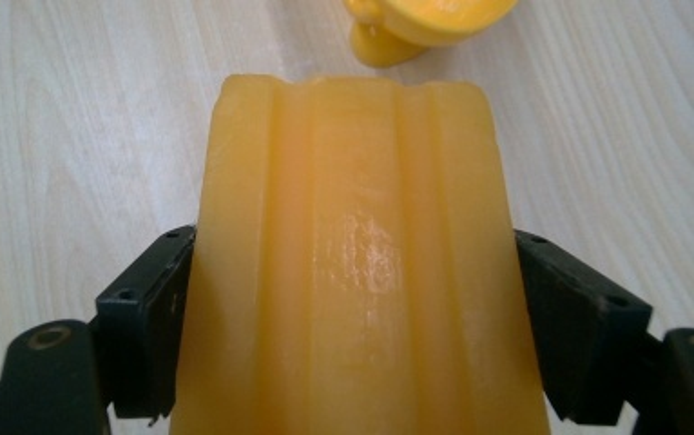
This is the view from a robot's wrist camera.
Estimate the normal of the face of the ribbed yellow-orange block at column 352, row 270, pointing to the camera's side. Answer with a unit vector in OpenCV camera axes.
x=0.08, y=-0.32, z=-0.94
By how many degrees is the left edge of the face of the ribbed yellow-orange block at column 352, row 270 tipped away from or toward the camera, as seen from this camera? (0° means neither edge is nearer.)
Toward by 6°.
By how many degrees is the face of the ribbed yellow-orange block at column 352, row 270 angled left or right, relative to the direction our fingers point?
Left by 1°.
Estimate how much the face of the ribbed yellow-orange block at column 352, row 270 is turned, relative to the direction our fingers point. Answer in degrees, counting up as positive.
37
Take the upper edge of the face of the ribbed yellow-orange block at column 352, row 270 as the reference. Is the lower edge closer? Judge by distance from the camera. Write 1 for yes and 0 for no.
1
